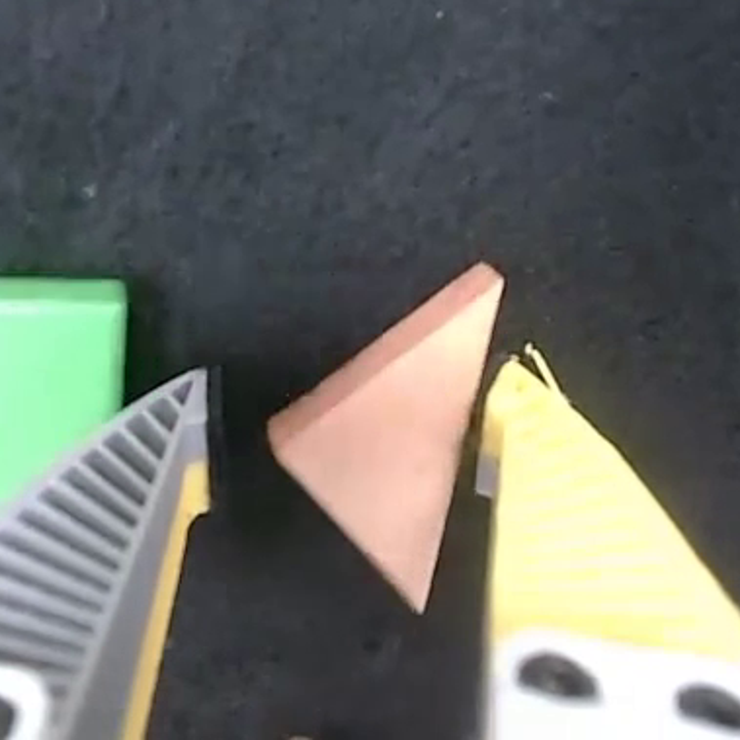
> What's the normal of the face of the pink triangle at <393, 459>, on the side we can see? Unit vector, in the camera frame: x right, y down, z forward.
[0.26, 0.38, -0.89]
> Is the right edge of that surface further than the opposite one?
yes
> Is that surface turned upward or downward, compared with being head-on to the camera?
down
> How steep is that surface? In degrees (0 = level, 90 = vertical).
4 degrees
